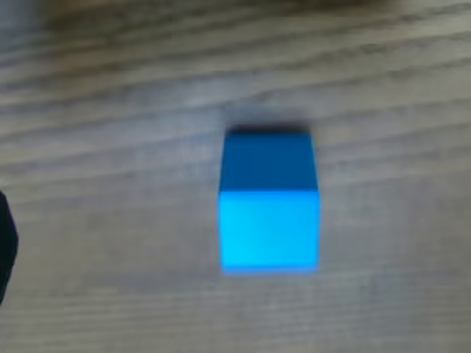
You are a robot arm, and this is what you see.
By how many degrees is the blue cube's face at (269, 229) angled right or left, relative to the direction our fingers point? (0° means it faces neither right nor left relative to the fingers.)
2° right
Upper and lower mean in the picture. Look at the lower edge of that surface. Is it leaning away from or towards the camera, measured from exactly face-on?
away from the camera
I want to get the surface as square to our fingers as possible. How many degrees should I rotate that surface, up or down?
turn it 4° down
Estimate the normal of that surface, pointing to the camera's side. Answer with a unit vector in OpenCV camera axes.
x=-0.04, y=0.60, z=-0.80
